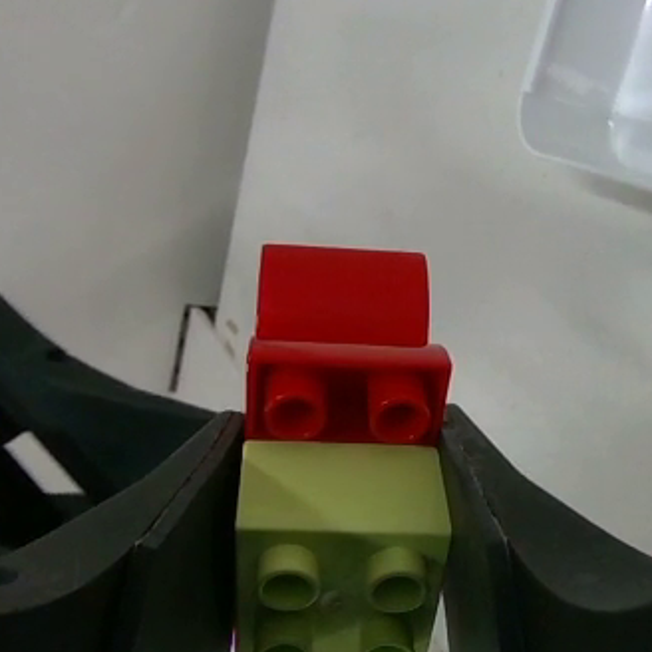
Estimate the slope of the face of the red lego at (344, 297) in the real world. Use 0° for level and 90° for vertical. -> 66°
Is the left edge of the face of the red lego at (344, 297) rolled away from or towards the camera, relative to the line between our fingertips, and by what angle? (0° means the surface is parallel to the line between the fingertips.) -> towards by 3°
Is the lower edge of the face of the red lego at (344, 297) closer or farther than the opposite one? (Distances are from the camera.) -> closer
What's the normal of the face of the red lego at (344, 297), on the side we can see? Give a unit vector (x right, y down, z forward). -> (-0.01, -0.49, -0.87)
